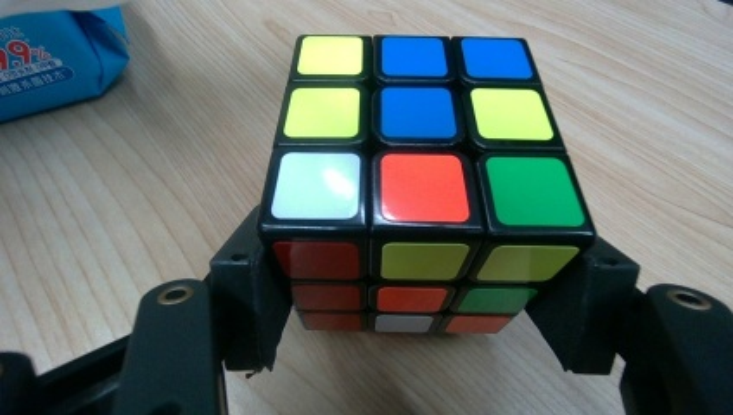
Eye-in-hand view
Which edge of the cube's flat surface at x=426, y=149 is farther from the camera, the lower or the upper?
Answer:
the upper edge
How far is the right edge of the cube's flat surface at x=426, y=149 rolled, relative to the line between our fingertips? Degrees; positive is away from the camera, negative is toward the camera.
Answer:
0
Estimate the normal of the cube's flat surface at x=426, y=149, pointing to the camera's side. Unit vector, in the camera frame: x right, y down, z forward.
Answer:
(0.01, -0.51, -0.86)
